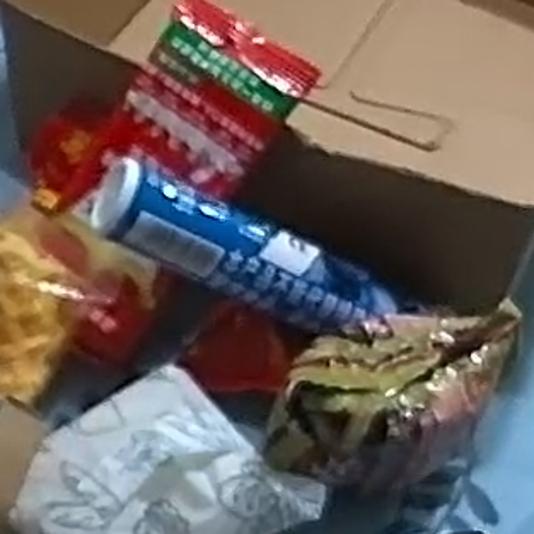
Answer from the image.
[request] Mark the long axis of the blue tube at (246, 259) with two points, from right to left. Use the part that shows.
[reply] (398, 330) and (92, 189)
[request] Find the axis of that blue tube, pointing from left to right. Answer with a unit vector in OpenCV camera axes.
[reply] [0.84, 0.38, 0.39]
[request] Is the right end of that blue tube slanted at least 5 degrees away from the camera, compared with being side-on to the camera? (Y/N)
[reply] Y
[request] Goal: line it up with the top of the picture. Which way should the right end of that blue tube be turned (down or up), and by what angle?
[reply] Turn it 25 degrees up.
